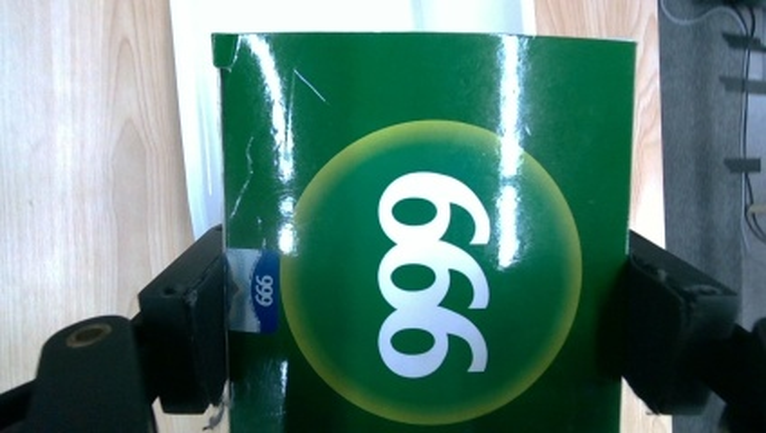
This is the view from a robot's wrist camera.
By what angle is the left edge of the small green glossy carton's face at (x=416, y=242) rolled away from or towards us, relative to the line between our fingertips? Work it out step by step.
Normal (right, down, forward): x=0.01, y=0.09, z=-1.00
Line between the fingertips: x=1.00, y=0.01, z=0.01
Result: 0°
